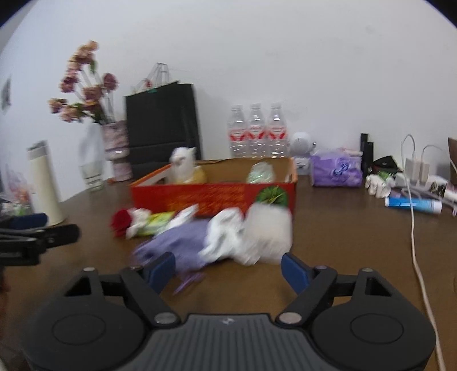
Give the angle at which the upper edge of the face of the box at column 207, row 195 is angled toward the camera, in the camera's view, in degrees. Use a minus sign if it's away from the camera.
25
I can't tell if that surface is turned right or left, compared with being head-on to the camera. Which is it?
left
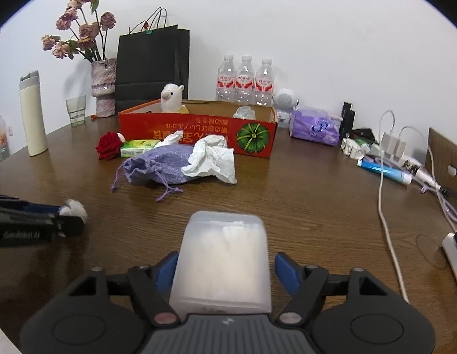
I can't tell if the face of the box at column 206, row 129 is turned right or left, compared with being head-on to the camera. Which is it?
left
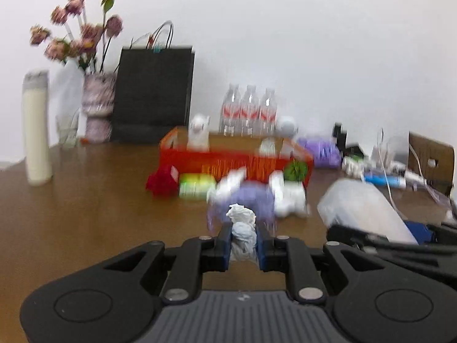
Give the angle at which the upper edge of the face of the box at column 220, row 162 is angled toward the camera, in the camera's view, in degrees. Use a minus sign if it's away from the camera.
20
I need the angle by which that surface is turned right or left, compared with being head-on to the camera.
2° right
